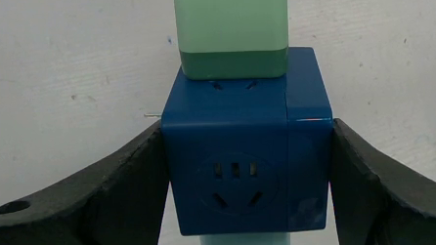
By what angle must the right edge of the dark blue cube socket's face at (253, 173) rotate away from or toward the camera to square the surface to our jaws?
turn it toward the camera by 2°
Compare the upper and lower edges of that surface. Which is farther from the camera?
lower
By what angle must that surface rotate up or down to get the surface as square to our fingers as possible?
turn it down by 28°
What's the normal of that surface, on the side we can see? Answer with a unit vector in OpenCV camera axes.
x=-0.07, y=0.50, z=-0.87
